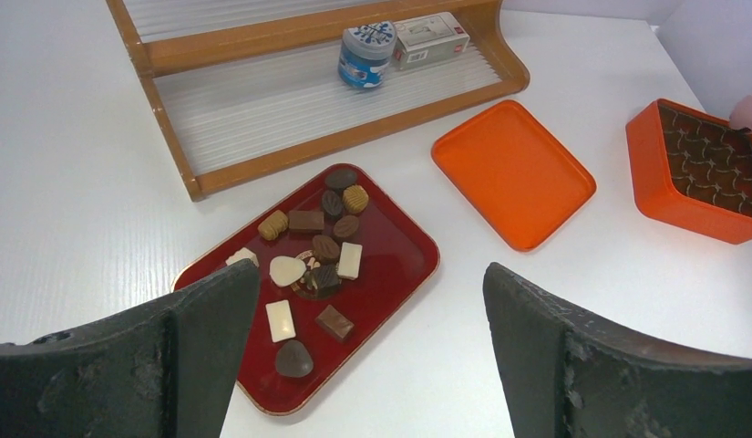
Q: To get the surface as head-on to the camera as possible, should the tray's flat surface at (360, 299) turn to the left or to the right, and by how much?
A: Turn it to the left by 11°
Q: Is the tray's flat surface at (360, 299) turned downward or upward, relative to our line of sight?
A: Upward
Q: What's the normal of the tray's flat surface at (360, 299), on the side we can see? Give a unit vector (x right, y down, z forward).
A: [0.23, -0.42, -0.88]
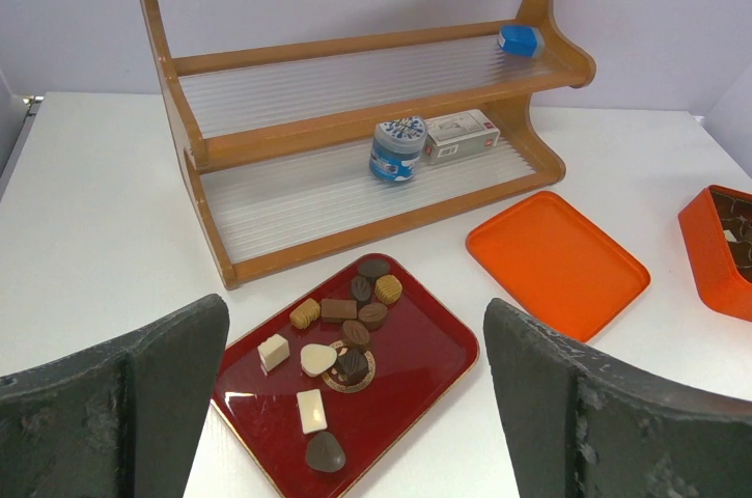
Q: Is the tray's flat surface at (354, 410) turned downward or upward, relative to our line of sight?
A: Upward
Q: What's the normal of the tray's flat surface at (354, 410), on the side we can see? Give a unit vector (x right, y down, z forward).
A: [0.17, -0.60, -0.78]
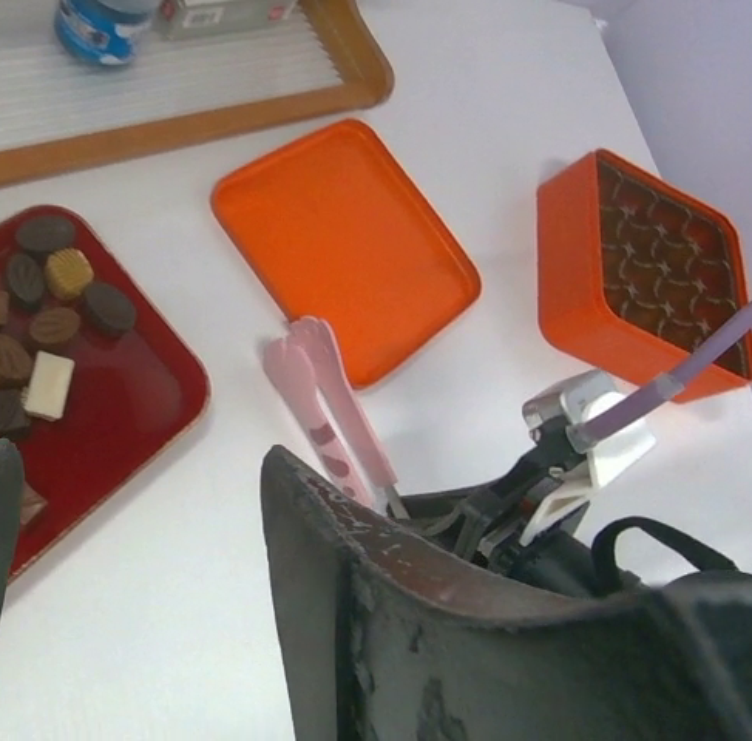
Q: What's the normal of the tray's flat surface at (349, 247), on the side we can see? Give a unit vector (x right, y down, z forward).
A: [0.60, -0.31, -0.74]
